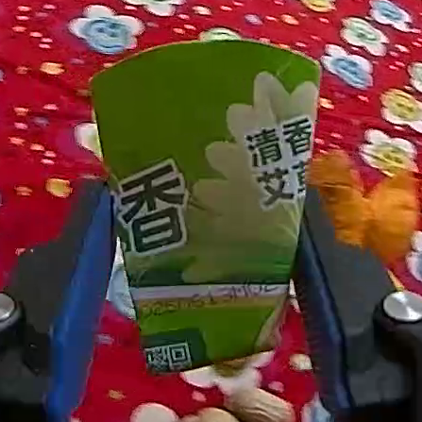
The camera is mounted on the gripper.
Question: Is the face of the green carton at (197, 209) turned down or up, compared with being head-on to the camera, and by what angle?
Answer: down by 5 degrees

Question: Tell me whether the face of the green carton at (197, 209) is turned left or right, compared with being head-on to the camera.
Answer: left

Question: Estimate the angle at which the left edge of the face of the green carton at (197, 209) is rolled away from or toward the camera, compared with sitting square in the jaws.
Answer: away from the camera by 14 degrees

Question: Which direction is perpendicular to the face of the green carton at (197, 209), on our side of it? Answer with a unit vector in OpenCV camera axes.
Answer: (-0.22, 0.09, -0.97)

